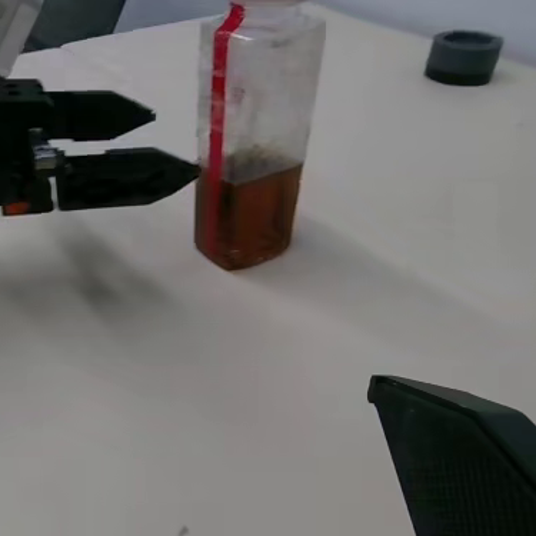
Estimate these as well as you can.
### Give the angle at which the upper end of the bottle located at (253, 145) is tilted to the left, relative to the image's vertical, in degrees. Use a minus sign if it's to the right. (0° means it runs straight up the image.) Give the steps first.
Ends: upper (266, 0); lower (242, 270)
Result: -5

